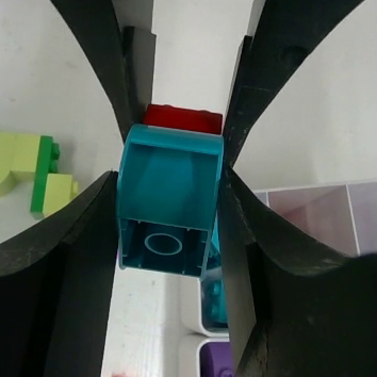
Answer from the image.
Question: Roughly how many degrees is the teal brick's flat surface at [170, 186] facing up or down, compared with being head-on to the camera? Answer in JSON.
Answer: {"direction": "up", "degrees": 6}

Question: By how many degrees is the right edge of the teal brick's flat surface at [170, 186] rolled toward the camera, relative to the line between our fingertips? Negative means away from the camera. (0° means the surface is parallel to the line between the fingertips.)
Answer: 0

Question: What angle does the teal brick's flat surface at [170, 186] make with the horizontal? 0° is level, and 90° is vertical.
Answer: 15 degrees

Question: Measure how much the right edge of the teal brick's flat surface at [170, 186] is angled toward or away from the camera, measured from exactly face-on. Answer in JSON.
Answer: {"direction": "toward", "degrees": 3}

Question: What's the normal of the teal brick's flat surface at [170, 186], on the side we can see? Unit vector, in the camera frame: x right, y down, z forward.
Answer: [0.00, -0.10, -0.99]

